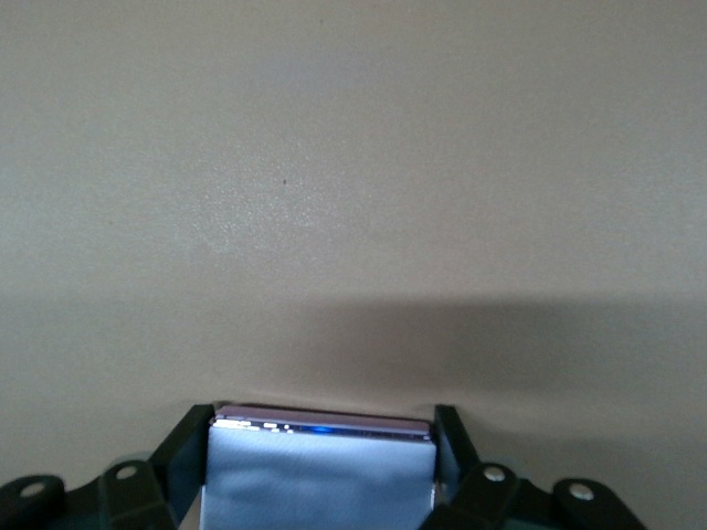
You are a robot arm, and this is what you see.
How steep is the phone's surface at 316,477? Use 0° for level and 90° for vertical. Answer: 3°
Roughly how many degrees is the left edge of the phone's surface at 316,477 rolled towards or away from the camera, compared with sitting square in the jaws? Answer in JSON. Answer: {"direction": "away", "degrees": 3}
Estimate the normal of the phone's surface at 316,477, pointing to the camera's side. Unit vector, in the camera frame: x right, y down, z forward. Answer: (-0.04, 0.02, -1.00)
